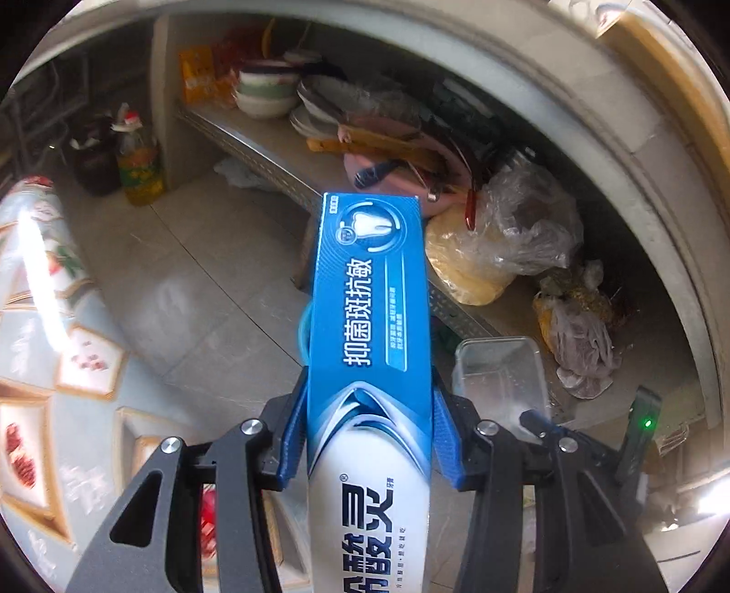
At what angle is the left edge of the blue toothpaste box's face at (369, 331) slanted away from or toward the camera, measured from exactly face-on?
Toward by 4 degrees
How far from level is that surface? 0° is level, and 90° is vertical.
19 degrees
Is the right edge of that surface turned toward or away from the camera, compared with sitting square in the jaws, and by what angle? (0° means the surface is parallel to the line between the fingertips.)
Away by 2 degrees
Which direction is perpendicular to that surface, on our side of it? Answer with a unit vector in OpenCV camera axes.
[0.05, -0.36, -0.93]
